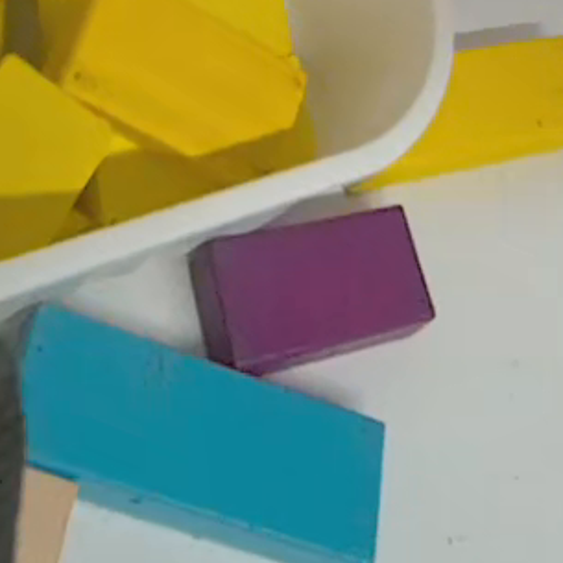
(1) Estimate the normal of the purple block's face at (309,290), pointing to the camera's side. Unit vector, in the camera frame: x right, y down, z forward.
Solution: [0.40, -0.30, -0.87]
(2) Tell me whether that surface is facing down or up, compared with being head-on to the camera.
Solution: up
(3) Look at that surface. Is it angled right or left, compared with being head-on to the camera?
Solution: right
